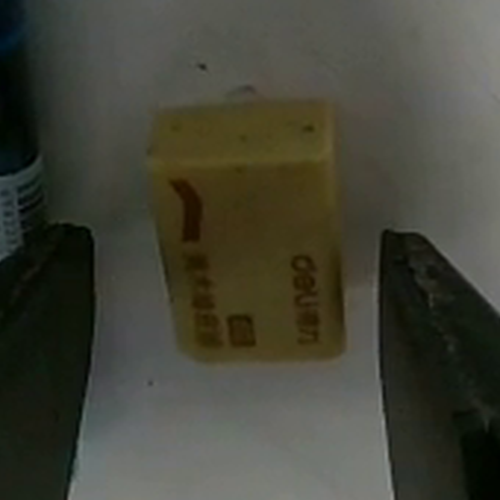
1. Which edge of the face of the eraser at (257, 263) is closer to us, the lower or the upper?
upper
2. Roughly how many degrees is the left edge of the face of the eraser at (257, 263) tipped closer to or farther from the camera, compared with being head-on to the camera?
farther by 1°
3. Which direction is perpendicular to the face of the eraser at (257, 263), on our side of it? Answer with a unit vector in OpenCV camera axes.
[-0.02, 0.64, -0.77]
